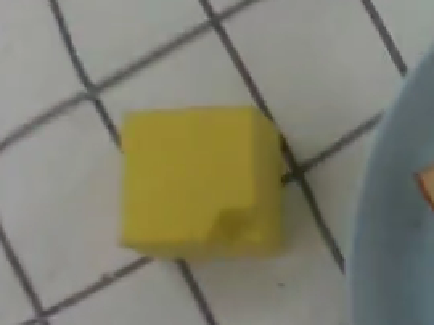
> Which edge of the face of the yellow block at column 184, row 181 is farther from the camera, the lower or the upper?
the upper edge
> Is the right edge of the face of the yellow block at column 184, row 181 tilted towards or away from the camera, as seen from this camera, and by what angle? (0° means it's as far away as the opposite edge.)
towards the camera by 15°
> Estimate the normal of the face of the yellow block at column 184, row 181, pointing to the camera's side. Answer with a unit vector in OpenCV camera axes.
(-0.23, -0.15, -0.96)
